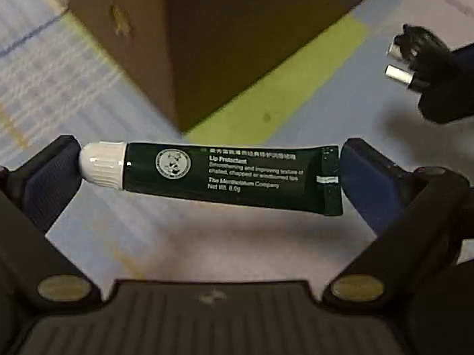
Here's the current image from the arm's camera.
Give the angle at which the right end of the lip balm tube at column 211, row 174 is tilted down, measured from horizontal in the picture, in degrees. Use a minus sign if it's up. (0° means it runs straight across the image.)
5
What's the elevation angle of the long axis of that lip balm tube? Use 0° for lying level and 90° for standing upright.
3°
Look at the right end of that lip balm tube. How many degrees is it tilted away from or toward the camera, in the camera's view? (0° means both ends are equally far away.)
2° away
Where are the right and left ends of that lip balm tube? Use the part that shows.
column 344, row 181 and column 78, row 160
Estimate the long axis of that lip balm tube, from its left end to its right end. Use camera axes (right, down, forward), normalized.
[0.99, 0.07, 0.08]
